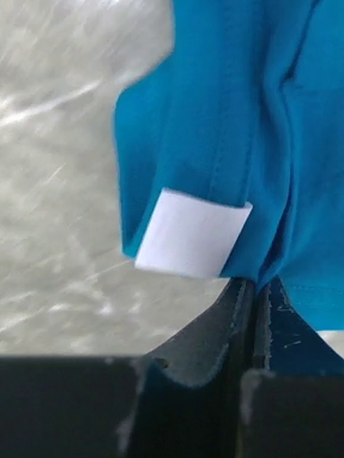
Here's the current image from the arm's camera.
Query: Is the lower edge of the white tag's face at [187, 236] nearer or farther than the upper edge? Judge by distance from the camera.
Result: Farther
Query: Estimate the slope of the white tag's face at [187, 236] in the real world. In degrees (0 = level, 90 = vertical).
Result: 8 deg
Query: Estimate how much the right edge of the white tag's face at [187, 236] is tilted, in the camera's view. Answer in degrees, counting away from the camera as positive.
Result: -1
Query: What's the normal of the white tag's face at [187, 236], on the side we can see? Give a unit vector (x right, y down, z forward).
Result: [-0.05, 0.55, -0.83]
